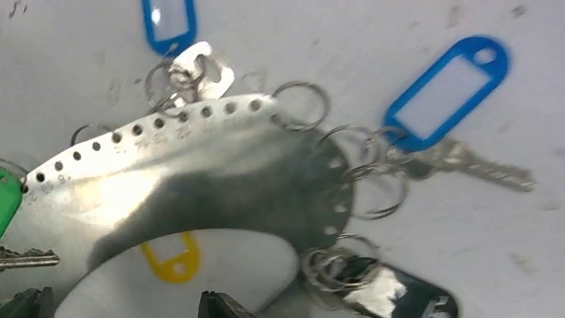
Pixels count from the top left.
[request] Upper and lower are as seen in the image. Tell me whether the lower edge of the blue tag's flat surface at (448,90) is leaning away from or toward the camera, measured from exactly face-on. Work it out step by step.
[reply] Normal (right, down, forward): x=0.09, y=-0.10, z=-0.99
Result: toward the camera
